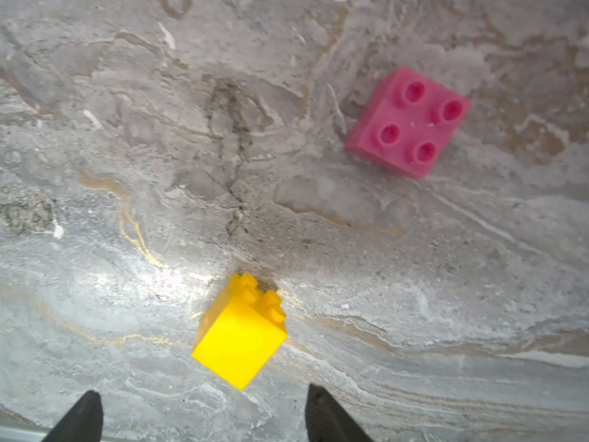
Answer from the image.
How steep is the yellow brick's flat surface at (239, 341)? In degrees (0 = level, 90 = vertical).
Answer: 0°
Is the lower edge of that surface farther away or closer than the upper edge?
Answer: farther away
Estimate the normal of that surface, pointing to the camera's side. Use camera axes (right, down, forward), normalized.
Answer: (0.16, 0.18, -0.97)
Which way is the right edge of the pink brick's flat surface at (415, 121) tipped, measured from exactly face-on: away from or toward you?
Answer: away from me
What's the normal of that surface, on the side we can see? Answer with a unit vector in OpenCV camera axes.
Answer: (0.13, 0.17, -0.98)
